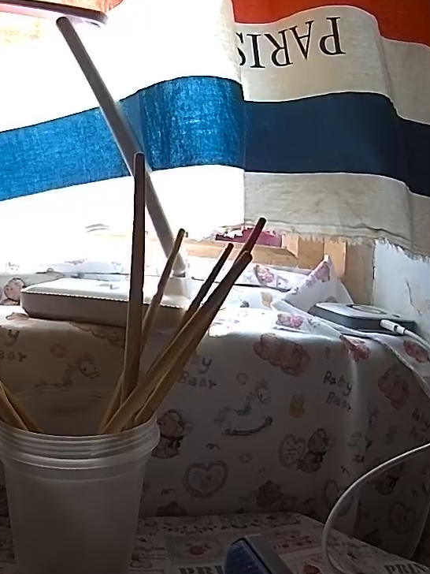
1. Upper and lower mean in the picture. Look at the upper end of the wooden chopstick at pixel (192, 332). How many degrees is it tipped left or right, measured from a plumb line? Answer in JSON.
{"direction": "right", "degrees": 33}
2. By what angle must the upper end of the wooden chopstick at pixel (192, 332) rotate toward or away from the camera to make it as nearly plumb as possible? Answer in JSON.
{"turn": "toward", "degrees": 6}
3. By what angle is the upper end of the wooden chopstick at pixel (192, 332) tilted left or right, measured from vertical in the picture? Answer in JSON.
{"direction": "right", "degrees": 36}
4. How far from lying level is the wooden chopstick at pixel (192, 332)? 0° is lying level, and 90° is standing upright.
57°
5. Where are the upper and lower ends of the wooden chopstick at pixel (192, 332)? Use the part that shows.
(269, 223) and (110, 440)
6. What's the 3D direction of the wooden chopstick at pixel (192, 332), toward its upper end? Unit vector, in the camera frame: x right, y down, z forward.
x=0.59, y=-0.80, z=0.09
